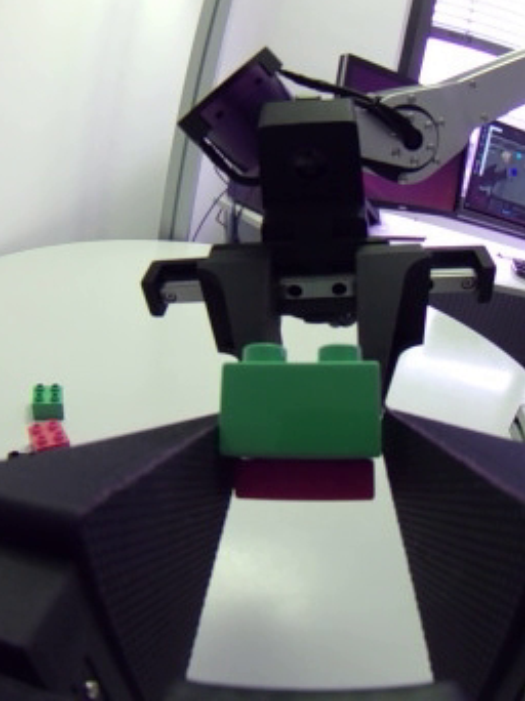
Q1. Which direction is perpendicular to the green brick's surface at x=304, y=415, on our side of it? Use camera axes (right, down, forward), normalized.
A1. x=-0.15, y=-0.04, z=-0.99

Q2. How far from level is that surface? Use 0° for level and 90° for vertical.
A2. 62°

